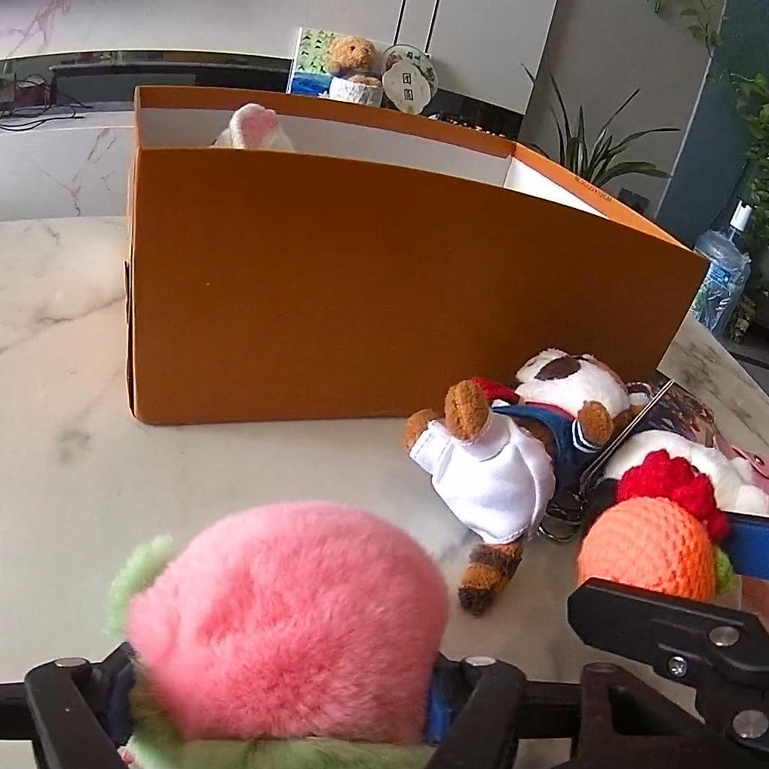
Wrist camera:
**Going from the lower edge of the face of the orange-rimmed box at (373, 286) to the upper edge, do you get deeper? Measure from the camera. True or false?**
false

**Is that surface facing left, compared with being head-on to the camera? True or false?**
false

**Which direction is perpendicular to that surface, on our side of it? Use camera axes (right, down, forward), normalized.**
(0.35, 0.60, -0.72)

